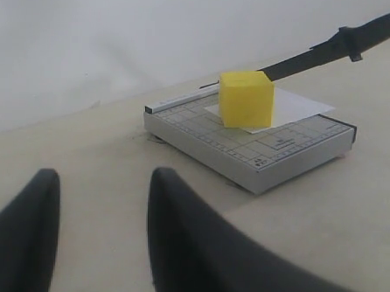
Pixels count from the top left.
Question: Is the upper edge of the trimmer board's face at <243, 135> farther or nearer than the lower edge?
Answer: farther

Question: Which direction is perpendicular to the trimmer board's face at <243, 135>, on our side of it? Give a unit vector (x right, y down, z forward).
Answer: (0.01, -0.87, -0.49)

